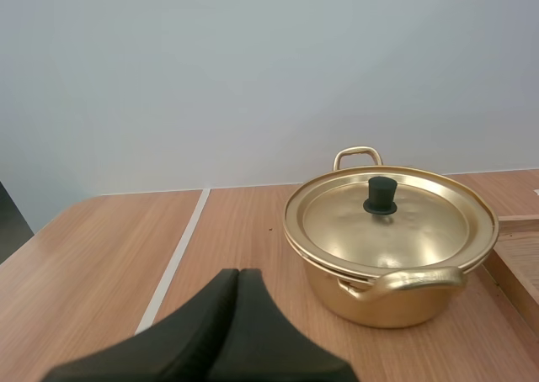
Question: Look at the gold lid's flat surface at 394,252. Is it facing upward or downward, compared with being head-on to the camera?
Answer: upward

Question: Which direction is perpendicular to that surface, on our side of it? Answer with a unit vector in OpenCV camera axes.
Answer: (-0.12, -0.88, -0.47)

